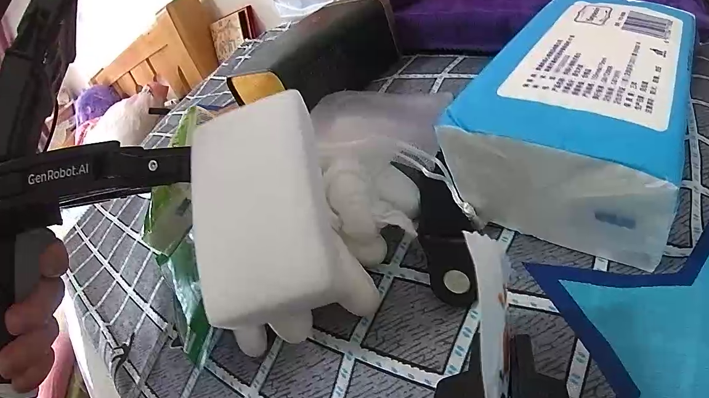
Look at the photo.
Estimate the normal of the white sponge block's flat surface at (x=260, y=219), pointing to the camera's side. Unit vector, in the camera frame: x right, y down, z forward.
[-0.19, -0.34, -0.92]
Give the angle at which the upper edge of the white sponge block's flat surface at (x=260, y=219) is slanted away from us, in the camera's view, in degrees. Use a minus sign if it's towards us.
19
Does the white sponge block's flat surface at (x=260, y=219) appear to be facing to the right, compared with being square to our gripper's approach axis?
yes
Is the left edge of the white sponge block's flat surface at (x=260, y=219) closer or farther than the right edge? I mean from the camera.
farther
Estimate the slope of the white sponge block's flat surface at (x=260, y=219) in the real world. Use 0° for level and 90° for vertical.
29°
